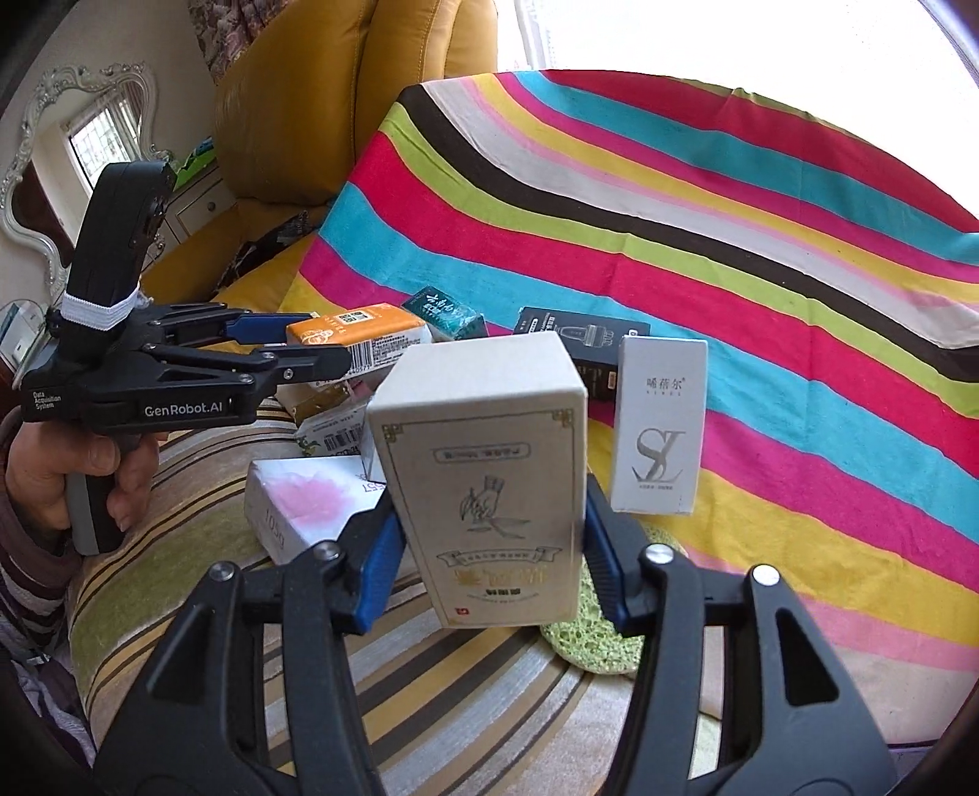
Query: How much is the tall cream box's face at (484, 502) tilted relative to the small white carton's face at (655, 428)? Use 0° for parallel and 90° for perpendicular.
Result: 26°
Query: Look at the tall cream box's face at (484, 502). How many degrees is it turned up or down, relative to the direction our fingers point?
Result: Down by 5°
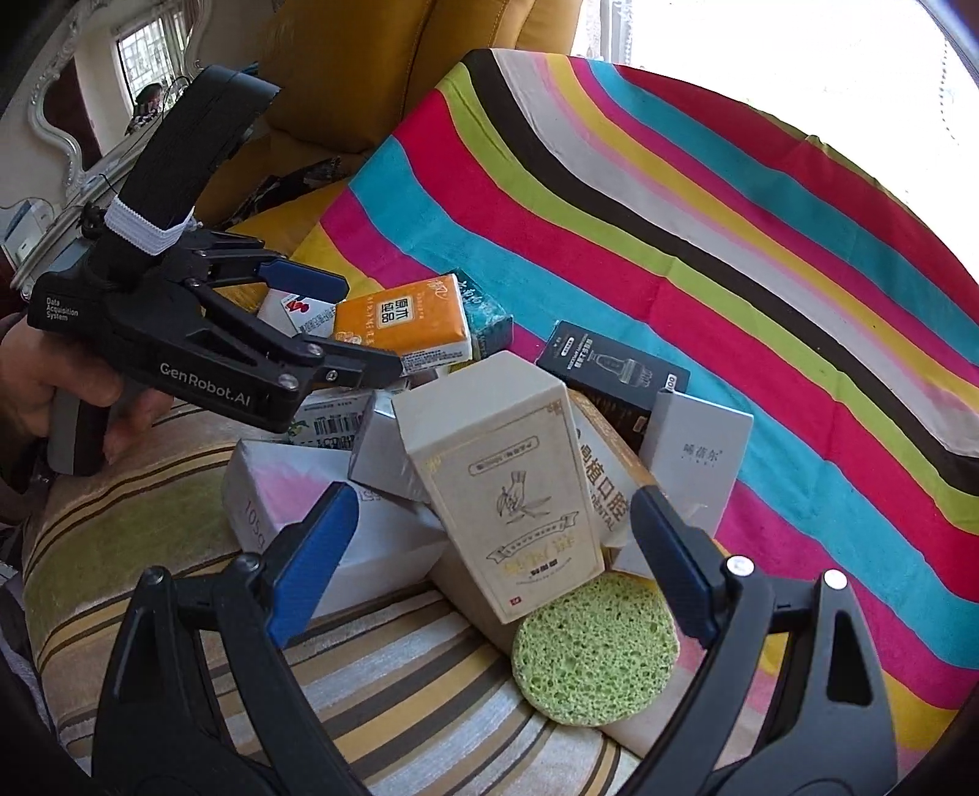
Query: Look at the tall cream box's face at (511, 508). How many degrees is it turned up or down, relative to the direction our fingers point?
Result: Down by 1°
